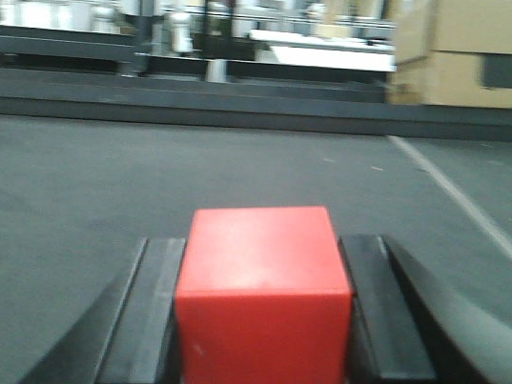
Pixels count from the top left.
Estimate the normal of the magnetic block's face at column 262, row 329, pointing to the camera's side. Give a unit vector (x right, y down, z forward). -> [0.01, 0.39, -0.92]
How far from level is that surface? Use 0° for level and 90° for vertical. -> 86 degrees
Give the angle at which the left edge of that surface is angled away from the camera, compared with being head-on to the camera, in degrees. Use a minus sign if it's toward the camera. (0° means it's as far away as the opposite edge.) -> -1
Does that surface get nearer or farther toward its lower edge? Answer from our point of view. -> farther
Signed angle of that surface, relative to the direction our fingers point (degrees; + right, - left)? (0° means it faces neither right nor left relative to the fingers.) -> 0
